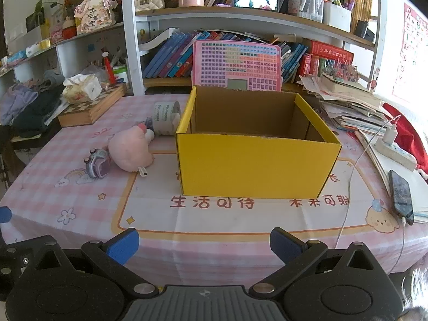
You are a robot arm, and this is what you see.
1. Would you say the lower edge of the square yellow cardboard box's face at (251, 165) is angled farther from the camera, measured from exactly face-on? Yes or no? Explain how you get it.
Normal (right, down, forward): x=-0.02, y=0.63, z=-0.78
Result: yes
